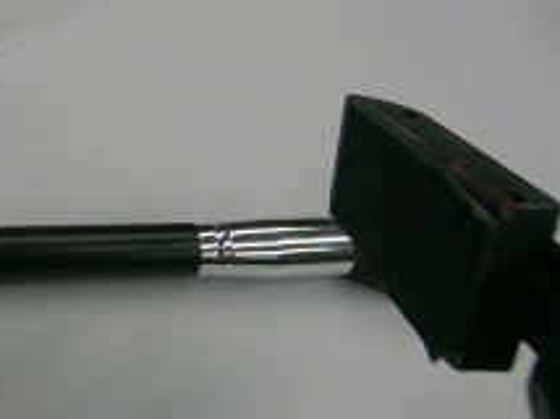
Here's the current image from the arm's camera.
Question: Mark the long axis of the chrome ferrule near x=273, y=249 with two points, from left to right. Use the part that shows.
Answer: x=199, y=252 and x=352, y=246

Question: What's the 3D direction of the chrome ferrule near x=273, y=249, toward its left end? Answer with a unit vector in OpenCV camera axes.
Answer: (-0.91, 0.05, -0.41)

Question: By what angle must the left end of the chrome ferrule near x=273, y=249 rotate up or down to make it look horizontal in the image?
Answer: Turn it 2 degrees up.

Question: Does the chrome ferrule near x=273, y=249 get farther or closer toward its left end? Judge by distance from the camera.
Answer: Closer.

